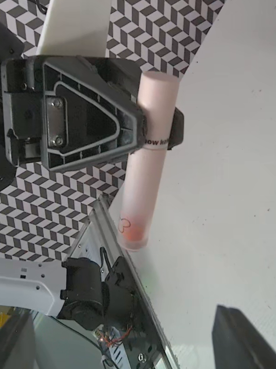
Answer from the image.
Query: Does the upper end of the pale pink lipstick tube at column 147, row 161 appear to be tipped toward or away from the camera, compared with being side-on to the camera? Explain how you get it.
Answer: Ends: upper column 168, row 73; lower column 127, row 250
Axis, lower to upper (right, down, forward): [0.21, -0.84, -0.49]
Result: toward
